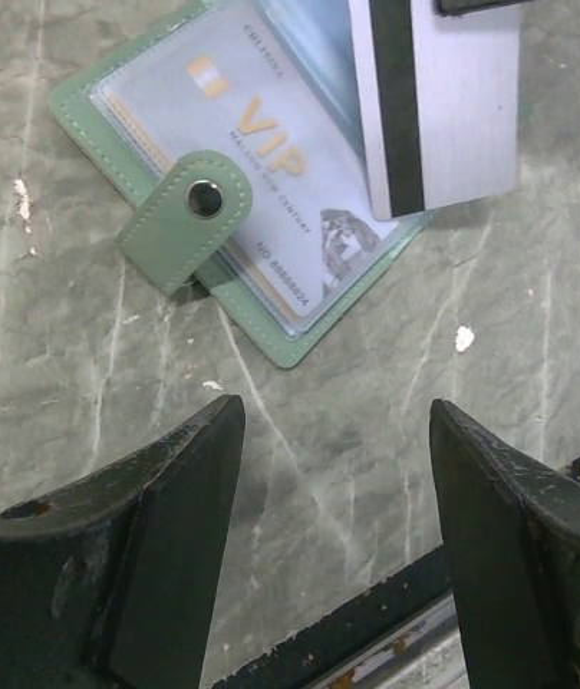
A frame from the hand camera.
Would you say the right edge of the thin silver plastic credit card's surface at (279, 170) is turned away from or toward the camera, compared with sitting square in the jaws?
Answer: Away.
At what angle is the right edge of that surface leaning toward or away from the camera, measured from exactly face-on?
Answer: 23 degrees away.
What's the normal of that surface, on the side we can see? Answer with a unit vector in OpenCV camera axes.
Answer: (0.39, 0.01, -0.92)
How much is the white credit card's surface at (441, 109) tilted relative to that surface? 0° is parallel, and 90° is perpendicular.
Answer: 31 degrees.
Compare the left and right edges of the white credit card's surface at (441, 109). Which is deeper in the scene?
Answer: Right.
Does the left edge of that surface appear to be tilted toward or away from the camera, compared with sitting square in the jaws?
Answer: Toward.
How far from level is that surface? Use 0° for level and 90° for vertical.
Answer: 33 degrees.
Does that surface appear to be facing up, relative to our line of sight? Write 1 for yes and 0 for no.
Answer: 0
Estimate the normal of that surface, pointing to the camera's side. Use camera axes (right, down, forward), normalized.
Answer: (0.16, 0.49, -0.85)
